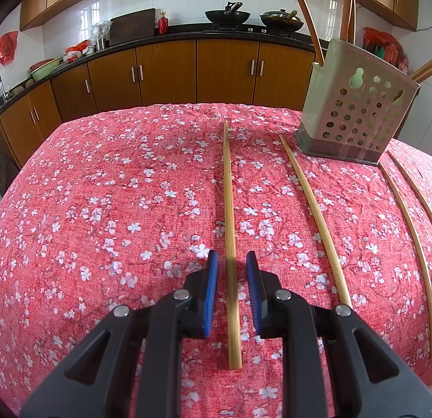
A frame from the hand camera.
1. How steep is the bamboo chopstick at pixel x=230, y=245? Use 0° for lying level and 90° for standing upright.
0°
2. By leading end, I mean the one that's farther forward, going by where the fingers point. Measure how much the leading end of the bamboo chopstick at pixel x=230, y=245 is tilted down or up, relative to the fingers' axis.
37° up
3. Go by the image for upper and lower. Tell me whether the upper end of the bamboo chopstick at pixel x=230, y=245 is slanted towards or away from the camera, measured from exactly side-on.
away
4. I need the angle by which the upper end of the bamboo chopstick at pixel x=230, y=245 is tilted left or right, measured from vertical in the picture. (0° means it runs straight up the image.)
2° left
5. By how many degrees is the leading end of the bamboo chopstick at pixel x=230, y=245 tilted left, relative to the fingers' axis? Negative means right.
3
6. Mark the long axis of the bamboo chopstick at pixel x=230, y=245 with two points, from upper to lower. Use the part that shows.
x=225, y=120 and x=235, y=369
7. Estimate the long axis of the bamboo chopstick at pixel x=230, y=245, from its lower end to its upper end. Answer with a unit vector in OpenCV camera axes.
[0.01, -0.78, 0.62]
